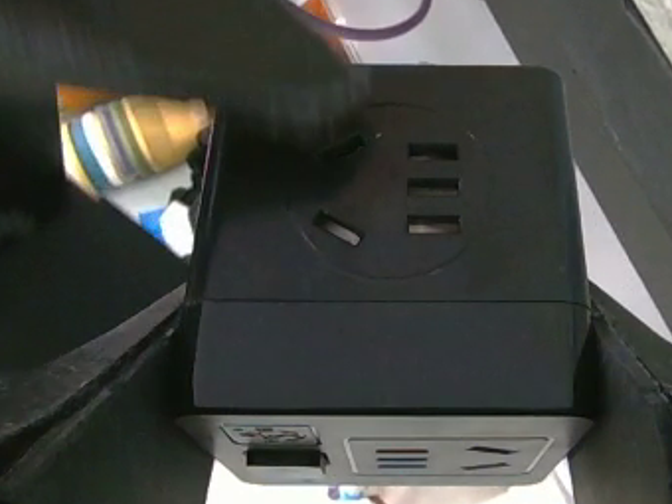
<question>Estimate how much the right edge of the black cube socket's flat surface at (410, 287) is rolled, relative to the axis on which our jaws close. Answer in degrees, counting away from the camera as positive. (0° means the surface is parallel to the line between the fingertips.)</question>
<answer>2</answer>
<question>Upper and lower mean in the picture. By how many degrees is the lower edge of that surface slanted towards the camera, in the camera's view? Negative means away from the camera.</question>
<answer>21</answer>
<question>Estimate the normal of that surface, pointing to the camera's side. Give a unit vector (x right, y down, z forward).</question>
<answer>[-0.07, -0.40, -0.91]</answer>
